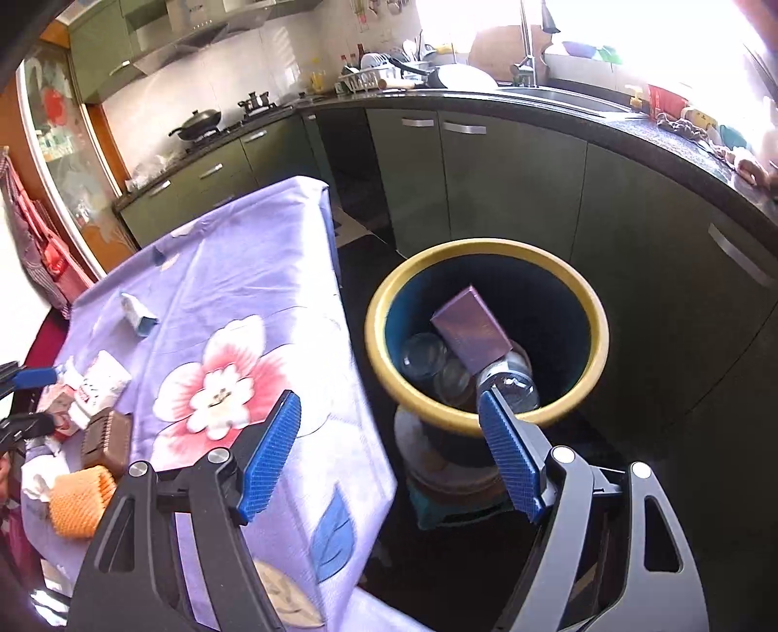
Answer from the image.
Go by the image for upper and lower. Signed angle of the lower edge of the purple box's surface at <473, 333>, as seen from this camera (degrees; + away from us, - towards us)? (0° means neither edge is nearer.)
13
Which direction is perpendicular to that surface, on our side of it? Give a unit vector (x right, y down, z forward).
(-0.22, 0.17, -0.96)
